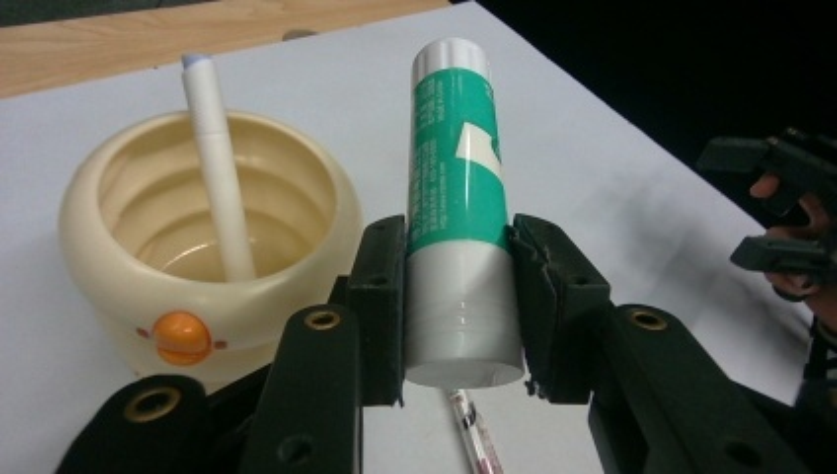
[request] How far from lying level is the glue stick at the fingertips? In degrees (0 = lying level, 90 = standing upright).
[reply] 6 degrees
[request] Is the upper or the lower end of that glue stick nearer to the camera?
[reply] The lower end
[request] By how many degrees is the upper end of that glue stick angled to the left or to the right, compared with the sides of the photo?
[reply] 0 degrees
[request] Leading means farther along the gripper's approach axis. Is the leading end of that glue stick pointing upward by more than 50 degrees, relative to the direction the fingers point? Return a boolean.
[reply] False
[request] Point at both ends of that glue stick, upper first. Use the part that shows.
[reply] (455, 37) and (456, 388)
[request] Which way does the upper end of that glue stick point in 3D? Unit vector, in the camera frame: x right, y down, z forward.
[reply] x=0.04, y=-0.86, z=0.52
